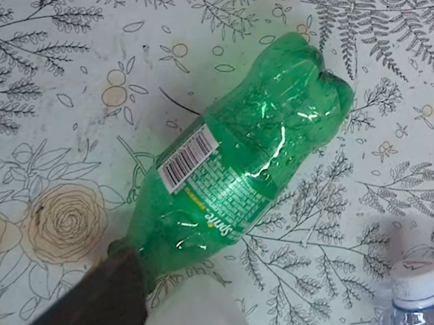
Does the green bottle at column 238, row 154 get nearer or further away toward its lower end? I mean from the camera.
further away
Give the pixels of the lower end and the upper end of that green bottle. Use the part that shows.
column 132, row 272 and column 325, row 58
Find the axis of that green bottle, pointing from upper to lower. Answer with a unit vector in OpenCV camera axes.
[-0.68, 0.71, 0.21]
